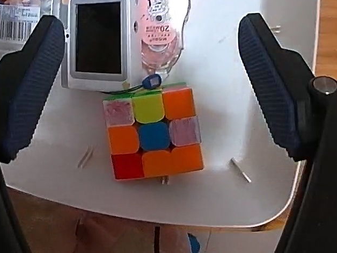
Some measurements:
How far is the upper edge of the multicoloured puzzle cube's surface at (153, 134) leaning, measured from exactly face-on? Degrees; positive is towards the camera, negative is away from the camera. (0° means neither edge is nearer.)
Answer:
13
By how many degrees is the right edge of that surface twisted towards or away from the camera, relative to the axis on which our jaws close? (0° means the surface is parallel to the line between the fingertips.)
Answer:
2° towards the camera
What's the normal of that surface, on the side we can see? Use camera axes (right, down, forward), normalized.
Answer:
(0.01, 0.20, -0.98)
